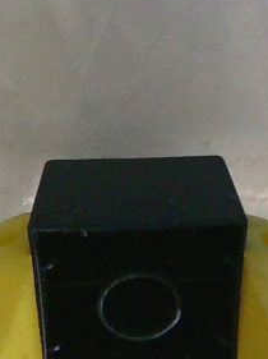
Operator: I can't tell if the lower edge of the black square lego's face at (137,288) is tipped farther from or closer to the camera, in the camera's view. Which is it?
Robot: farther from the camera
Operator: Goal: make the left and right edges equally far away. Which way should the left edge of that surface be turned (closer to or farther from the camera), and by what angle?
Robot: turn it farther from the camera by 2 deg
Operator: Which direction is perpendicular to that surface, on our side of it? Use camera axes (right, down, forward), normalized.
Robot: [0.02, 0.50, -0.87]
